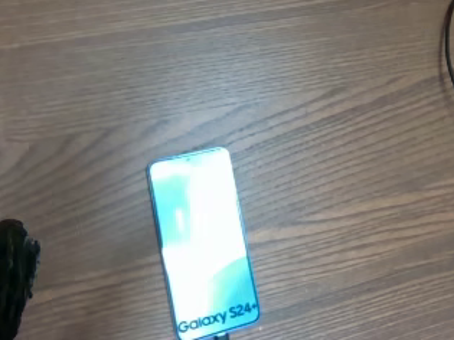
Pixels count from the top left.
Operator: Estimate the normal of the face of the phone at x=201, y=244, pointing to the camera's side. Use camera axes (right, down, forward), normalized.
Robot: x=0.15, y=-0.05, z=-0.99
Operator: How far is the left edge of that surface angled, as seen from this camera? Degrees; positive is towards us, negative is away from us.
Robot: 6
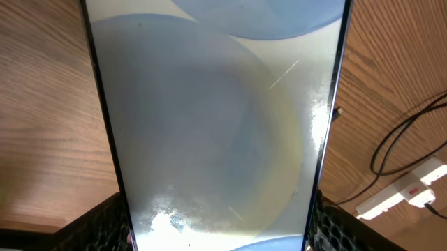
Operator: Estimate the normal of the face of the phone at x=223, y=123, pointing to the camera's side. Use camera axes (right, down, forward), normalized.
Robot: x=0.01, y=0.39, z=-0.92
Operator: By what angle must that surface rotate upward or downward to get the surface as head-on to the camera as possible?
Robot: Turn it up by 22 degrees.
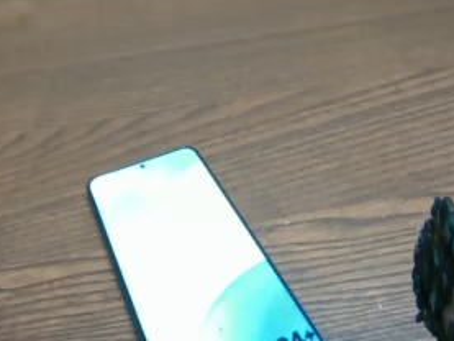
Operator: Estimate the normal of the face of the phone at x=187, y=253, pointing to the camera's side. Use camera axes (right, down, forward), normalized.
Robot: x=-0.02, y=-0.73, z=-0.68
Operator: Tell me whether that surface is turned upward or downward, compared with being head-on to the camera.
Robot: Up.
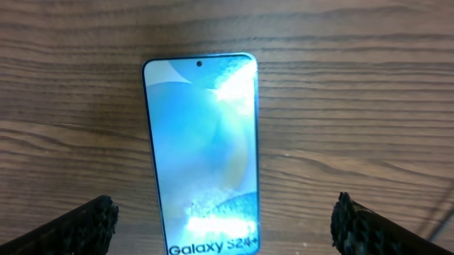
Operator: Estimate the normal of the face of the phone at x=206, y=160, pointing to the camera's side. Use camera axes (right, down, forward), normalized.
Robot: x=0.13, y=0.20, z=-0.97
